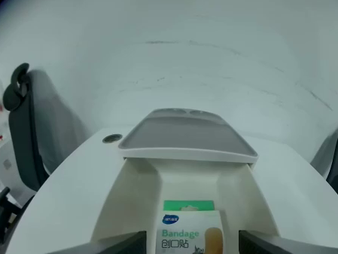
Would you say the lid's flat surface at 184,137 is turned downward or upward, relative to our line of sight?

Up.

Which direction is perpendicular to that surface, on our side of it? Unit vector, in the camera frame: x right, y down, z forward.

[0.01, -0.95, -0.32]

